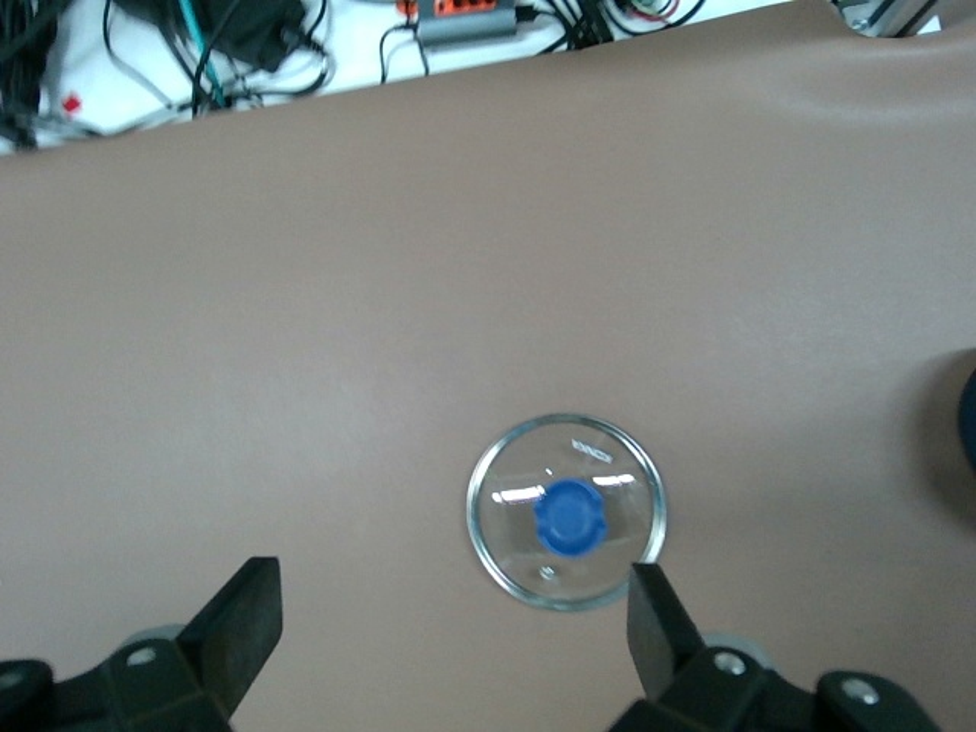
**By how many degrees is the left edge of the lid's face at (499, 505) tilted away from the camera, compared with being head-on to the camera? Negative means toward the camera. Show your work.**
Normal (right, down, forward): [-0.07, -0.10, -0.99]
Result: 3

